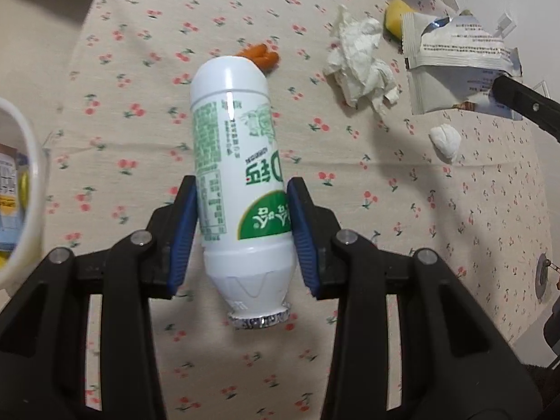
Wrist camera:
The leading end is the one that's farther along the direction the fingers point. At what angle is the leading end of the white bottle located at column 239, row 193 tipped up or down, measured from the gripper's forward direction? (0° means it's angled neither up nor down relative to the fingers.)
53° up
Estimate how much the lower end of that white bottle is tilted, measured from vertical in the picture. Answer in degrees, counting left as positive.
-7
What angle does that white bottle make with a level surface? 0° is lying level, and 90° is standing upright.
5°
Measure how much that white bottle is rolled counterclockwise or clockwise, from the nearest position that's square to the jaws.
9° counterclockwise
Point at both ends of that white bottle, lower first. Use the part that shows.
column 256, row 328 and column 224, row 56
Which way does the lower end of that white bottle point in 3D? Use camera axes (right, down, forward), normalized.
x=0.14, y=0.99, z=-0.03
